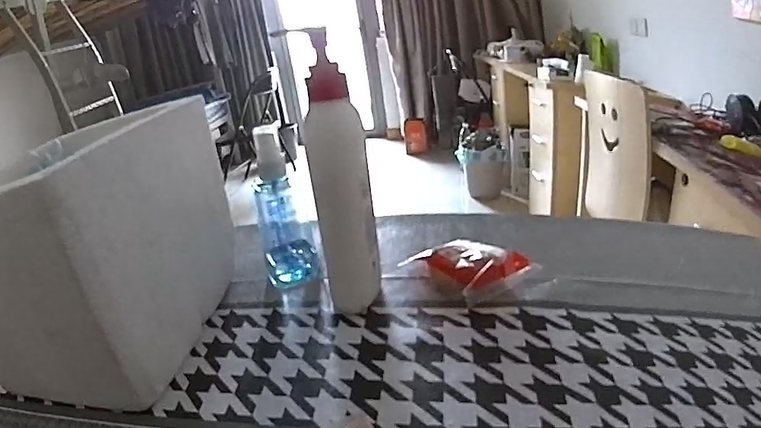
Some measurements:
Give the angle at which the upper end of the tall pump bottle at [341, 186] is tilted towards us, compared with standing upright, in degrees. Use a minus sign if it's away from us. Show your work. Ends: upper [321, 61]; lower [358, 313]
Axis, lower to upper (right, down, forward): [-0.10, -0.97, -0.24]
Up: [-0.09, -0.92, -0.38]
Result: -8
